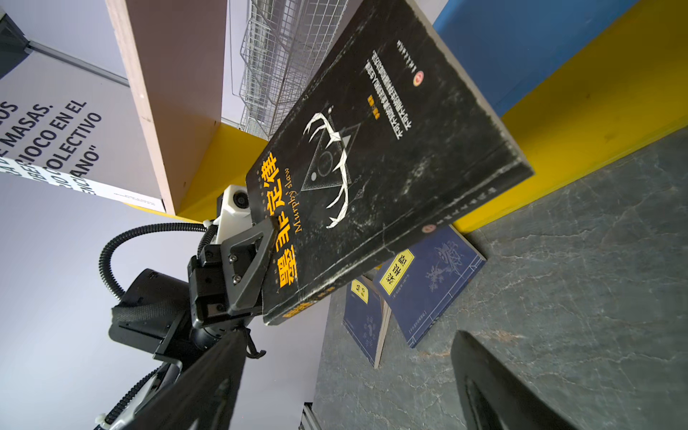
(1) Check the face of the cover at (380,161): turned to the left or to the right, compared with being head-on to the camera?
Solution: to the left
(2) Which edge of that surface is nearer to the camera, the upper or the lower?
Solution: the lower edge
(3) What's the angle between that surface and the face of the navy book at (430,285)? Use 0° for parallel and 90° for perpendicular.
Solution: 10 degrees
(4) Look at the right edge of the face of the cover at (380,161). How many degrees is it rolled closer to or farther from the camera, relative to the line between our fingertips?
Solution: 49 degrees closer to the camera
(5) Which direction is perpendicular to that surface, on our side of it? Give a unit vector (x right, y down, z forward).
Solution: [-0.76, -0.12, -0.64]
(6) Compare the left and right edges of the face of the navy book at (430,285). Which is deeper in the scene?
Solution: the left edge
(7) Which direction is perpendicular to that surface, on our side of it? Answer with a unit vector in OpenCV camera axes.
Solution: [-0.86, -0.13, -0.50]
